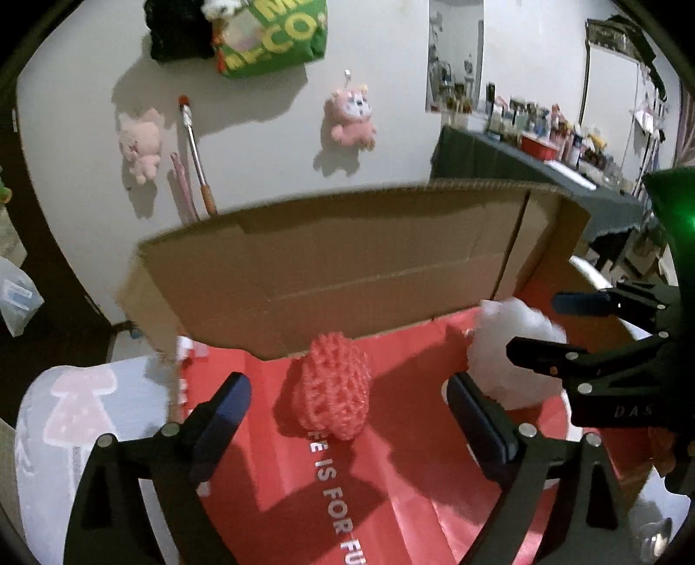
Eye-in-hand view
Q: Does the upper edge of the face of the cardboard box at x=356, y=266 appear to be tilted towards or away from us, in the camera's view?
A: Towards
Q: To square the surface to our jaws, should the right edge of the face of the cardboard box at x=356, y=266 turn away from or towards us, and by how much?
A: Turn it 16 deg towards us
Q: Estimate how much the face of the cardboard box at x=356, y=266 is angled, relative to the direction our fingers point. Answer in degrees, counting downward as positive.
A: 30
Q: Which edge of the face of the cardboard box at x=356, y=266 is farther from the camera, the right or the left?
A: Right
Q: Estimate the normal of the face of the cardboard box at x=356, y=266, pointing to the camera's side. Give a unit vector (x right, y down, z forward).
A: x=0.27, y=0.64, z=-0.72
